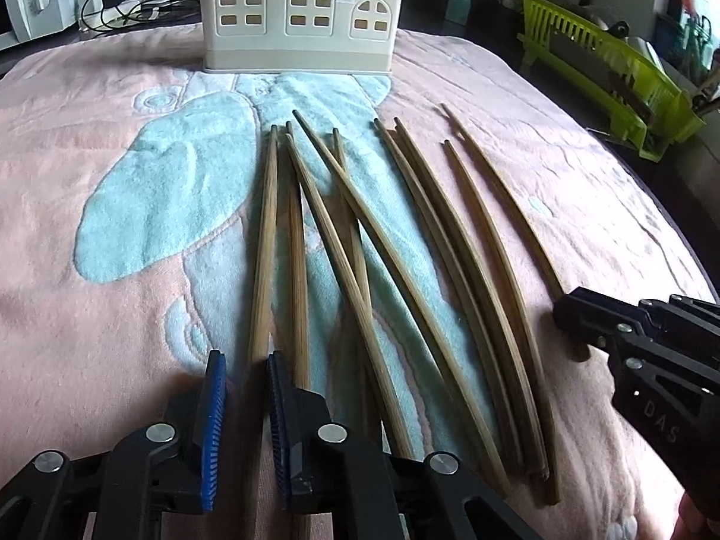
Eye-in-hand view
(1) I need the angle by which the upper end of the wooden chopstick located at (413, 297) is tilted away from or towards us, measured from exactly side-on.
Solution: 30° away
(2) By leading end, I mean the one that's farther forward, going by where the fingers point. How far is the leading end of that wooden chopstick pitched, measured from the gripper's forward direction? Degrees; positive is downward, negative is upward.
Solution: -38
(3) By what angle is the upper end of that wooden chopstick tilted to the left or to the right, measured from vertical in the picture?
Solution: 28° left
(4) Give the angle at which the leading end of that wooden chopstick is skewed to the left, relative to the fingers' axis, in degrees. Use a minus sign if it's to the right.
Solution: 18
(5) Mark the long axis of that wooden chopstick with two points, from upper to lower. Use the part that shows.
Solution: (293, 110) and (501, 497)
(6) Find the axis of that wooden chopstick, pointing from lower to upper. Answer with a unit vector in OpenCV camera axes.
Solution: x=-0.41, y=-0.78, z=0.47
